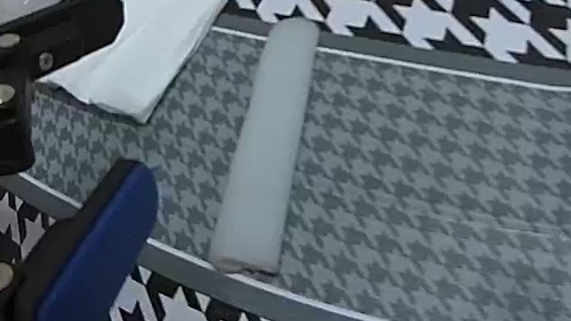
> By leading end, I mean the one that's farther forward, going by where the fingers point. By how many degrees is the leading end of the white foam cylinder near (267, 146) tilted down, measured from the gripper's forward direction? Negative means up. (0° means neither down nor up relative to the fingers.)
-30
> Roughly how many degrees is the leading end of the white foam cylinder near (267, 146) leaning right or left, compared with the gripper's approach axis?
5° right.
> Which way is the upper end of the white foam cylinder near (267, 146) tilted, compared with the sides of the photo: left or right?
Right.
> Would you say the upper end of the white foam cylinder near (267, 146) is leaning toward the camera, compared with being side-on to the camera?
No.
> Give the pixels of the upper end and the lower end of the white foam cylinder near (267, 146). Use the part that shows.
(298, 17) and (241, 275)
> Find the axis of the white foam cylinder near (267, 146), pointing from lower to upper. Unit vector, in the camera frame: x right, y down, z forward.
[0.17, -0.86, 0.47]
